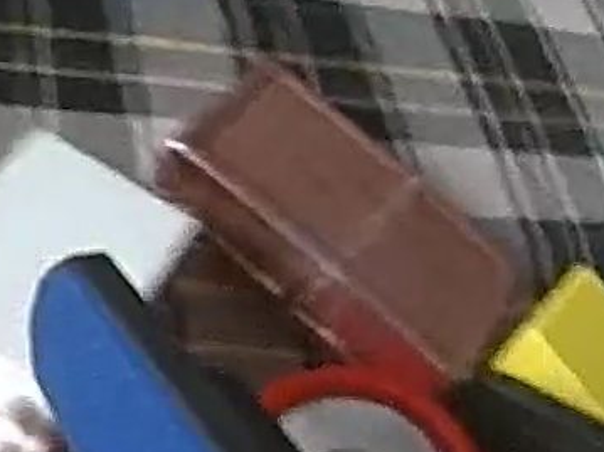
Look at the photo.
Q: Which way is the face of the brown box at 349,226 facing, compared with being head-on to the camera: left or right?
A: right
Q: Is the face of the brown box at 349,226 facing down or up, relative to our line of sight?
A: up
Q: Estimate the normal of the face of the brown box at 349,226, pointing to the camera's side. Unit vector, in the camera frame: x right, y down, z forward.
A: (0.45, -0.63, -0.63)
